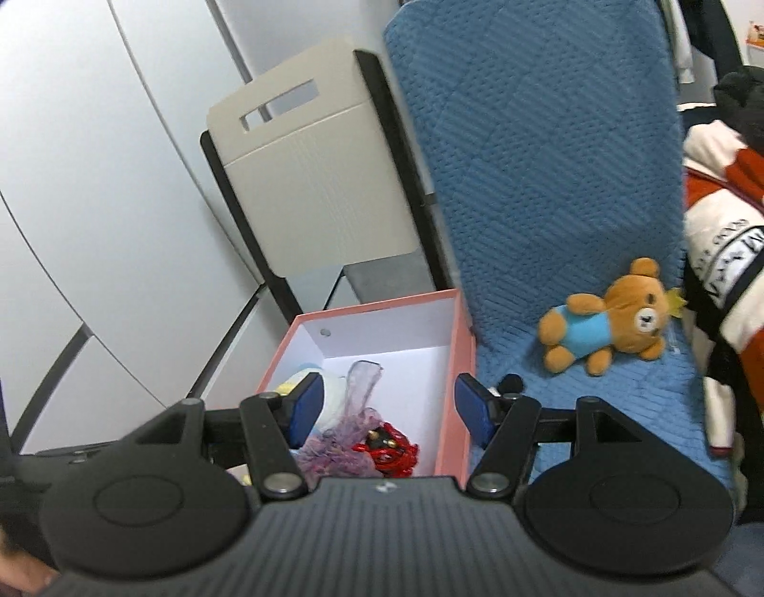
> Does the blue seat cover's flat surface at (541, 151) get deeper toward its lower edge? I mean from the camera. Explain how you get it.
Normal (right, down, forward): x=-0.26, y=0.57, z=-0.78
Result: yep
